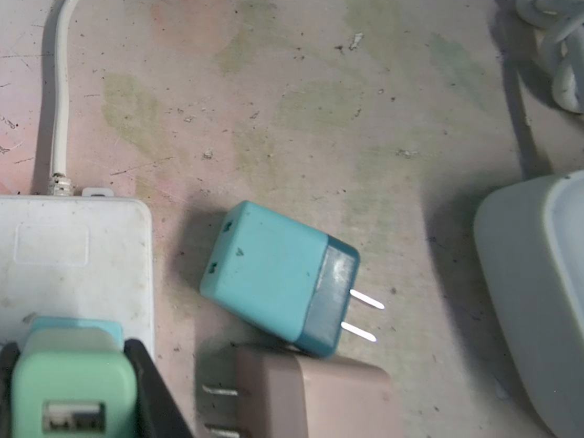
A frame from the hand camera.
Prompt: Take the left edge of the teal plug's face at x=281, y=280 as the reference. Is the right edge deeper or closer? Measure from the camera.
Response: deeper

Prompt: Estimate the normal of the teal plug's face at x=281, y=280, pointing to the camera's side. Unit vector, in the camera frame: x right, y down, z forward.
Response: (0.41, -0.14, -0.90)

